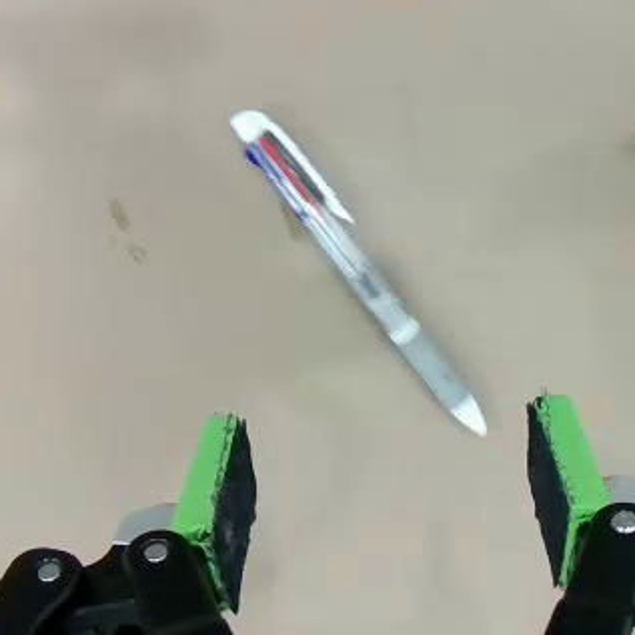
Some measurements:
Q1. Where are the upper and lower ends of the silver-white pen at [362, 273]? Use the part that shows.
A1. [242, 109] and [482, 436]

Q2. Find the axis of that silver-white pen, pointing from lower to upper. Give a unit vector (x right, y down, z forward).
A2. [-0.59, -0.76, -0.27]

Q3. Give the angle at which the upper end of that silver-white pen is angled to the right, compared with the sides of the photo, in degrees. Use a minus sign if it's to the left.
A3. -36

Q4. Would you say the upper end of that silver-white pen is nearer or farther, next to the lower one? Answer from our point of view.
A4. nearer

